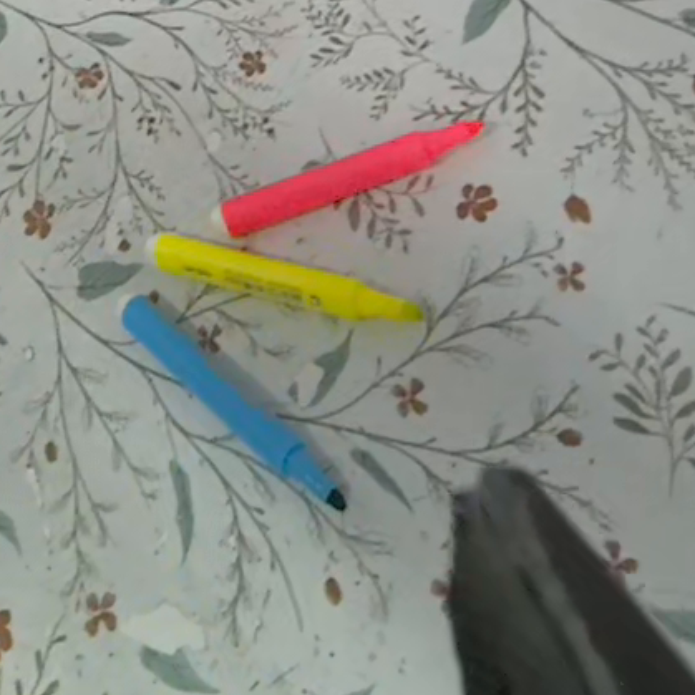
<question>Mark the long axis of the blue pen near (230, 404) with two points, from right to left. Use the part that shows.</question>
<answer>(345, 509) and (124, 306)</answer>
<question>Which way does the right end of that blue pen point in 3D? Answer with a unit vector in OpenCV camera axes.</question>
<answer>[0.76, 0.53, -0.38]</answer>
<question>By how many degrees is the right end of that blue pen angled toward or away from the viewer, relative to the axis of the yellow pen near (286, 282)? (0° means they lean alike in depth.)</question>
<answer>toward the viewer by 5°</answer>
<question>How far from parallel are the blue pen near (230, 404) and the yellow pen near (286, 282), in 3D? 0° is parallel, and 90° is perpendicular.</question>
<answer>22°</answer>
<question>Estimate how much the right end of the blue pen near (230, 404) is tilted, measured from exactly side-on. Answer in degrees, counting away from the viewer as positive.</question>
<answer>-26</answer>
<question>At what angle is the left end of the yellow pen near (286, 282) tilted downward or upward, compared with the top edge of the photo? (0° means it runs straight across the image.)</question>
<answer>upward by 14°</answer>
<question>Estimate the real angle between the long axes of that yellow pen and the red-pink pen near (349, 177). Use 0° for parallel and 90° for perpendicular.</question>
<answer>32°</answer>
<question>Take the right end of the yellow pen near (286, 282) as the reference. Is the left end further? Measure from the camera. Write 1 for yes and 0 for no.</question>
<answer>1</answer>
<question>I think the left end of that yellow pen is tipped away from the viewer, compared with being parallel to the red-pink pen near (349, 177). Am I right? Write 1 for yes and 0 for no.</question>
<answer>1</answer>
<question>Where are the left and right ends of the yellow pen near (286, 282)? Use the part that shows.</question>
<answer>(153, 248) and (424, 317)</answer>
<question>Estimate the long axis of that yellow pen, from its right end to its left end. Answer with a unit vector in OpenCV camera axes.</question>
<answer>[-0.94, -0.20, 0.28]</answer>
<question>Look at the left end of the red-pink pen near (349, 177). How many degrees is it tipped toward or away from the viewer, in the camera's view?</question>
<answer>away from the viewer by 3°</answer>
